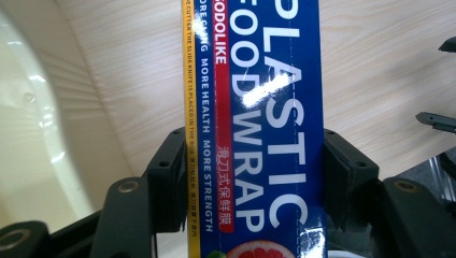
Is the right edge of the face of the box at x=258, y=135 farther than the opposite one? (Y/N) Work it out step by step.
Normal (right, down, forward): x=0.08, y=-0.06, z=-0.99
Result: Y
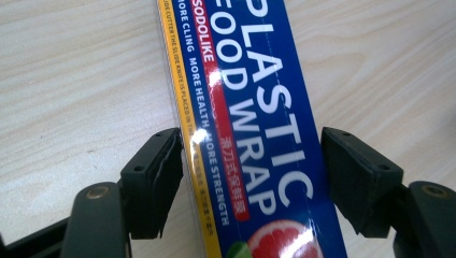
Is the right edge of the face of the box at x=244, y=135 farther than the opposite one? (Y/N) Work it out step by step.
Normal (right, down, forward): x=0.12, y=-0.18, z=-0.98
Result: Y
